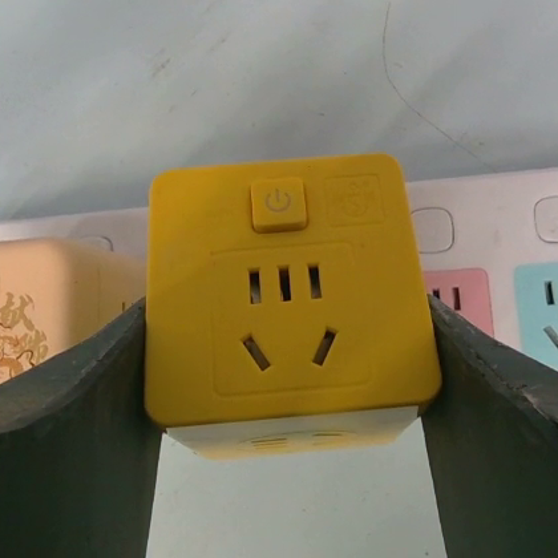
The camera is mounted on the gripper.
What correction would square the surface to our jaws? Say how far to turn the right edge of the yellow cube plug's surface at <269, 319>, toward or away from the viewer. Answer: turn it 2 degrees away from the viewer
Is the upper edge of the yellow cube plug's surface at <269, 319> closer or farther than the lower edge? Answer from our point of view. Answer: farther
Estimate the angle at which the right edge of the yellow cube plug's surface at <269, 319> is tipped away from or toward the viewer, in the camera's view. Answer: 4 degrees toward
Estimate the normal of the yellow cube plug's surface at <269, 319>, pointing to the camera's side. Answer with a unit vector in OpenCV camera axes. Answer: x=-0.06, y=-0.33, z=-0.94
